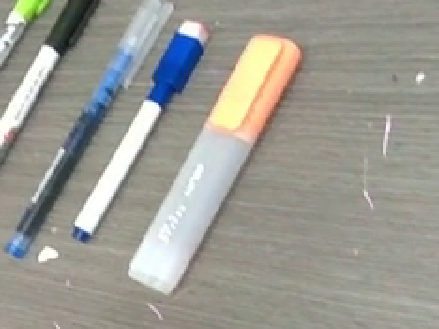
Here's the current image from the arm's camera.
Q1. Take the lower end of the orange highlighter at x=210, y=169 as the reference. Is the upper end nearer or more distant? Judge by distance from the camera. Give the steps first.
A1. Ends: upper x=281, y=37; lower x=147, y=286
Axis, lower to upper (right, down, forward): (0.44, -0.87, 0.22)
Result: more distant

